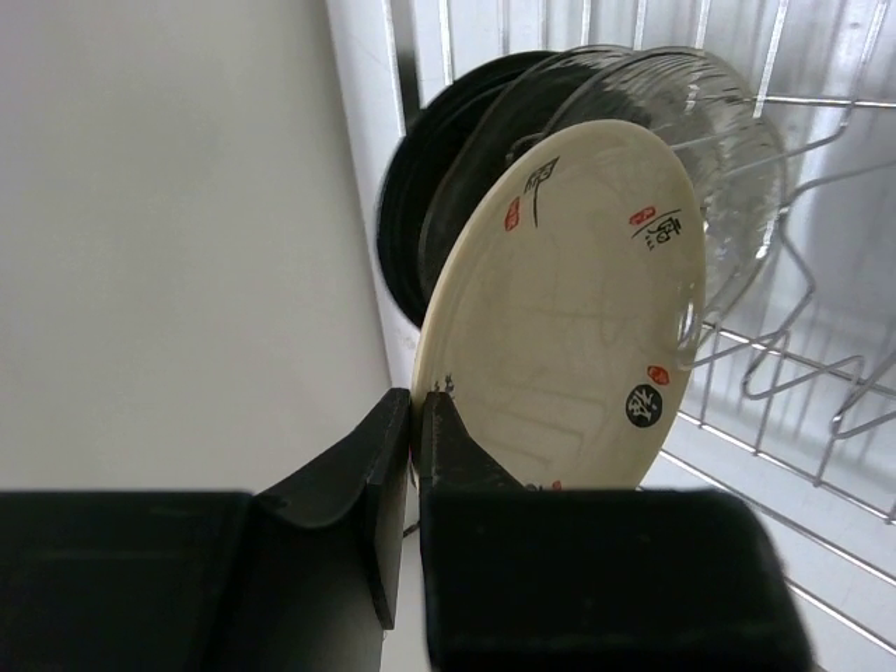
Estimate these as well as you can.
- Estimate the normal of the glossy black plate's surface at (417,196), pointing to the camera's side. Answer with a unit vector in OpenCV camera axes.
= x=0.19, y=0.50, z=-0.85
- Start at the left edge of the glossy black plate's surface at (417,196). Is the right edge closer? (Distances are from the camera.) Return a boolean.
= false
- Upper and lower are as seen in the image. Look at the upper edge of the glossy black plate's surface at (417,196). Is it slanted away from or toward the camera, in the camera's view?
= toward
